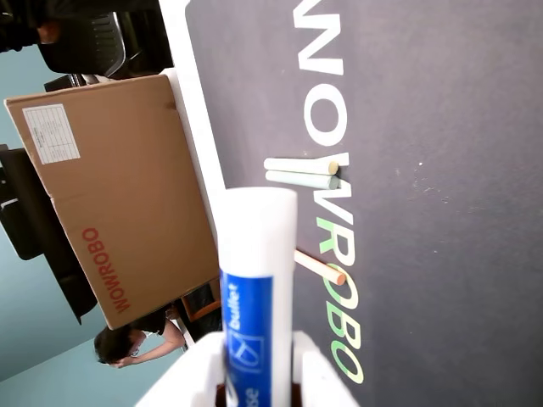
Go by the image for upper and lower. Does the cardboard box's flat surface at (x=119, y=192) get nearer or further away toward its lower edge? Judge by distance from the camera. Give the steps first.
Normal (right, down, forward): (0.54, 0.24, -0.81)
Result: further away
